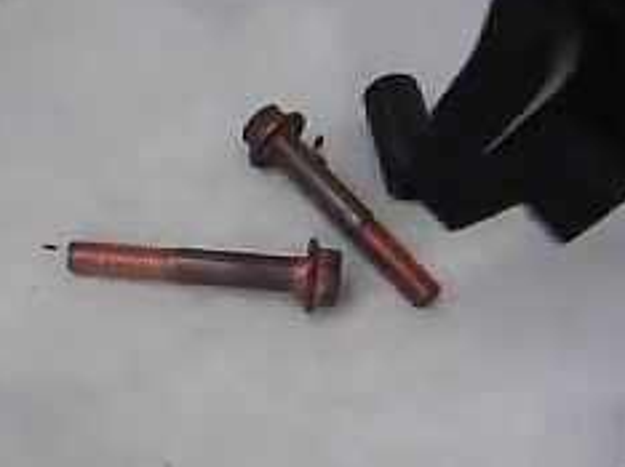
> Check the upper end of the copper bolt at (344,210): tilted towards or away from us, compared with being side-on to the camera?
Away
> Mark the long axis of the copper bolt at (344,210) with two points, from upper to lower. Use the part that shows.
(254,116) and (433,300)
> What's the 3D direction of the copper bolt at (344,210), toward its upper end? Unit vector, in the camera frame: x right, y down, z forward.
(-0.66, -0.68, 0.32)
